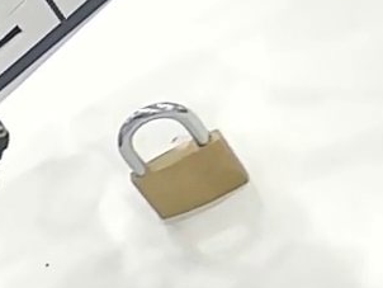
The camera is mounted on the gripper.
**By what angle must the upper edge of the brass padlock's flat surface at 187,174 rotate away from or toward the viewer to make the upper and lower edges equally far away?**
turn it away from the viewer by 30 degrees

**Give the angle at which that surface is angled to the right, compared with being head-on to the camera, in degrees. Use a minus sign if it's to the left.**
1

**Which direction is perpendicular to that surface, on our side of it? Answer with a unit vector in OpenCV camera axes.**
[0.02, 0.46, -0.89]

